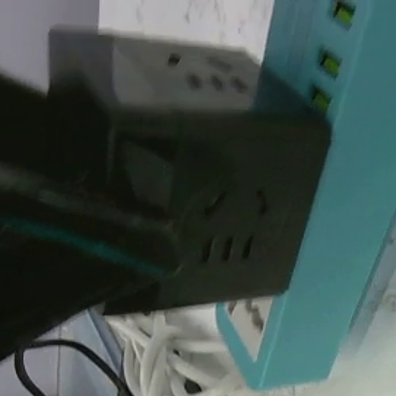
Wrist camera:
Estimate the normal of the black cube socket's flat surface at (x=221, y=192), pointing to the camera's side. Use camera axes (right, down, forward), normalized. x=0.35, y=0.46, z=-0.82
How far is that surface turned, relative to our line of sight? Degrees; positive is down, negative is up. 29
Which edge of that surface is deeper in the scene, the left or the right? right
